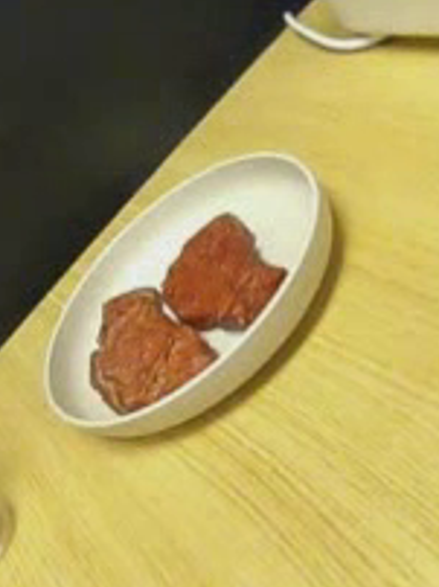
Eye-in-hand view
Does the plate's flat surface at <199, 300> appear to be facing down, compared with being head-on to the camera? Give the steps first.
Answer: Normal (right, down, forward): (-0.63, -0.54, -0.56)
Result: no
